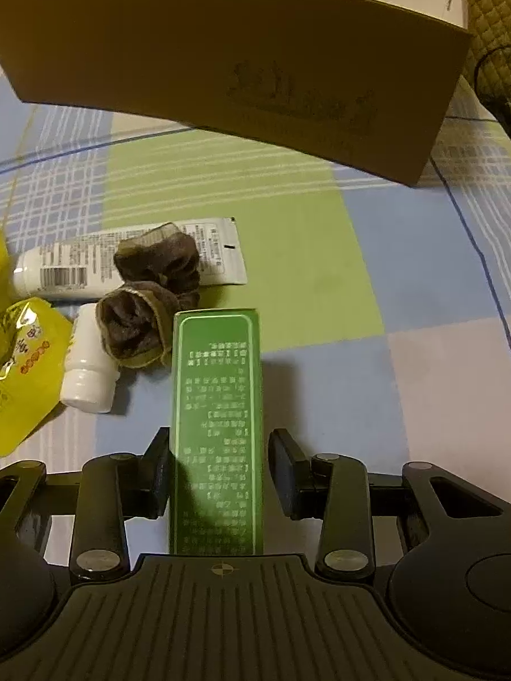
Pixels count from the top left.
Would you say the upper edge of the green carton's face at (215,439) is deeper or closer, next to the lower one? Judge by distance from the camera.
Deeper
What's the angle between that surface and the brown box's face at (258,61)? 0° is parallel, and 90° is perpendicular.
86°
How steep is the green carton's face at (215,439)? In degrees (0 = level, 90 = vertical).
2°
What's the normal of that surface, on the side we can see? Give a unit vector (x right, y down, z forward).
[0.02, -0.39, -0.92]
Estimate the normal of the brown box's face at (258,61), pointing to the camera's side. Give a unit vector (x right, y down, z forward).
[-0.38, 0.87, -0.30]
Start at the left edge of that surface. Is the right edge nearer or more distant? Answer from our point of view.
Nearer
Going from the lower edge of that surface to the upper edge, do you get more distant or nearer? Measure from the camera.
Nearer
